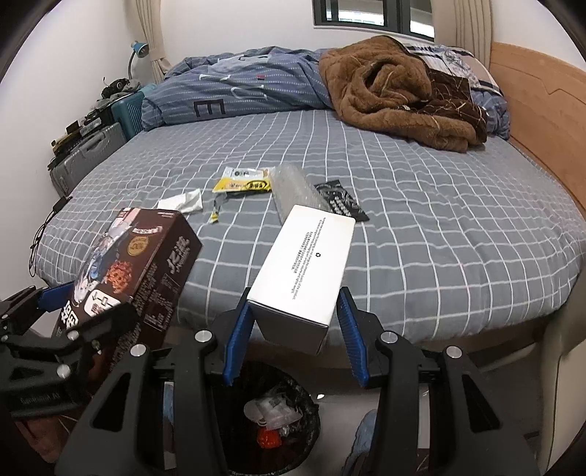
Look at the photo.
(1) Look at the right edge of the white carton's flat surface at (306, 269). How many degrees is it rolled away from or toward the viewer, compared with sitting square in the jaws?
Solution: 1° away.
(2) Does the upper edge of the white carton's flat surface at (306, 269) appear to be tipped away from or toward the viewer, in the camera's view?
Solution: Away.
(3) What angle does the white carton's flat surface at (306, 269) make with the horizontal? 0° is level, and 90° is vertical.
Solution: 6°.
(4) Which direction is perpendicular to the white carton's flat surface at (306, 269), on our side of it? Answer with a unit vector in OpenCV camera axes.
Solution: (0.00, -0.65, -0.76)
